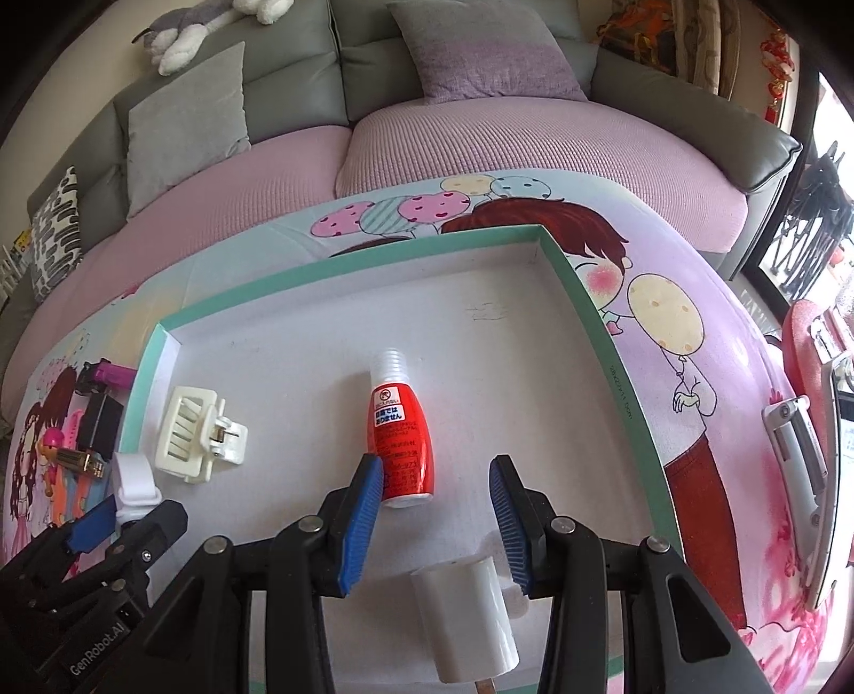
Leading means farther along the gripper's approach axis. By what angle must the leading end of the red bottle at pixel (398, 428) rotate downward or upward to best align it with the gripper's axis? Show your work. Ends: upper (384, 350); lower (415, 505)
Axis, lower to upper (right, down, forward): x=-0.21, y=-0.79, z=0.58
Fingers: x=0.02, y=-0.17, z=0.99
Result: Turn it downward by 44 deg
